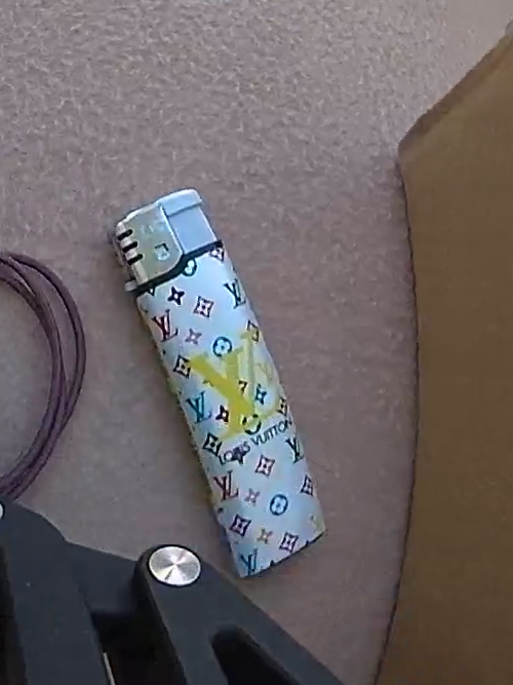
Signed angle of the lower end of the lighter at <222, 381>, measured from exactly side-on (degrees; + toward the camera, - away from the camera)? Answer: -4
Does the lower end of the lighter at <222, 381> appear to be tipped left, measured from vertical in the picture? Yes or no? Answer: No.
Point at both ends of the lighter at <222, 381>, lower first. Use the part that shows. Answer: <283, 561> and <144, 204>
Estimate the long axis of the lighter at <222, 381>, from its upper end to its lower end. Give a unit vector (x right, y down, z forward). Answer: [0.42, 0.91, 0.03]
